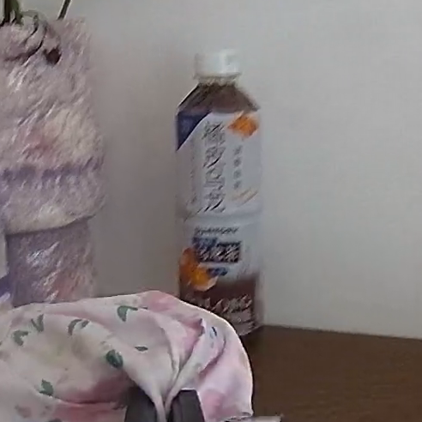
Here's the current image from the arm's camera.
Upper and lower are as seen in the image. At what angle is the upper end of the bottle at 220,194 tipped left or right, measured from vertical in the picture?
left by 2 deg
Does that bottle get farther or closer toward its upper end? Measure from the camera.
closer
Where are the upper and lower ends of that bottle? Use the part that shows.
215,51 and 224,337
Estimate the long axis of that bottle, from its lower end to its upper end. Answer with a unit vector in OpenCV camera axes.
[-0.03, -0.97, -0.25]
